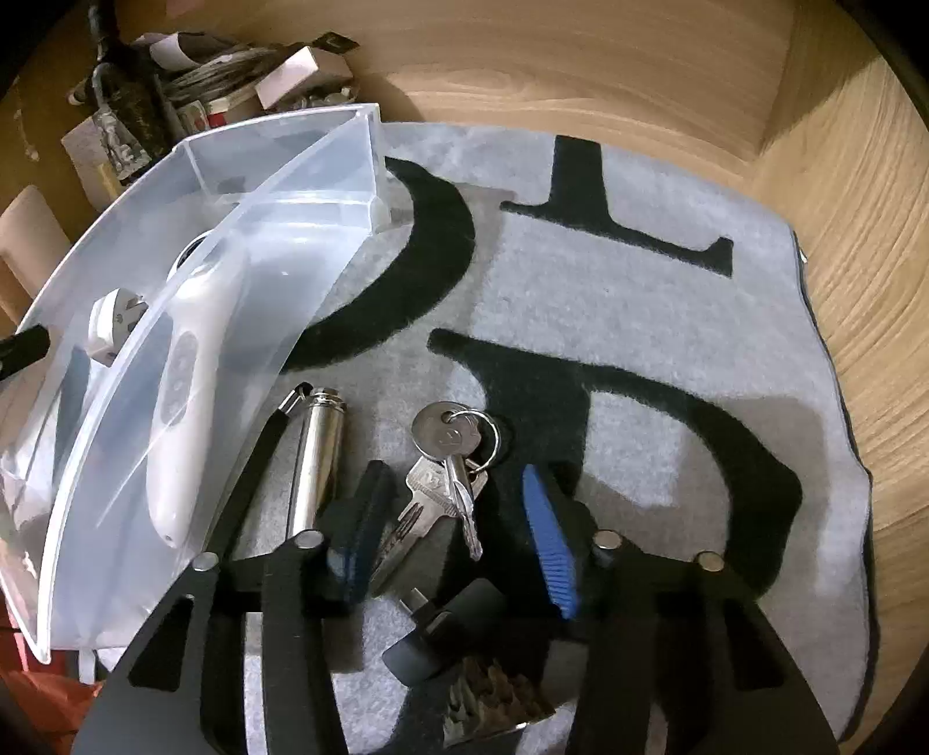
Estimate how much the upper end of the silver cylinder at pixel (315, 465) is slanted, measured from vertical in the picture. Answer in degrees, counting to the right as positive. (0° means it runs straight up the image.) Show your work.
Ends: upper (333, 389); lower (300, 540)
Result: 13
